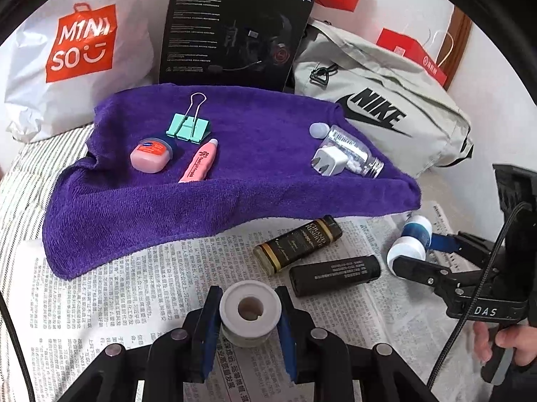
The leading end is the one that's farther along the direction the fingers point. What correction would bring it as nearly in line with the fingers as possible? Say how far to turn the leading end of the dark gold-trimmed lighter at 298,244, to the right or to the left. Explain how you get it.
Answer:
Ends: right 338,223; left 259,264
Axis, left to right (right, down, forward): x=0.78, y=-0.26, z=0.57
Fingers: x=-0.10, y=-0.10, z=0.99
Result: Turn it left by 58°
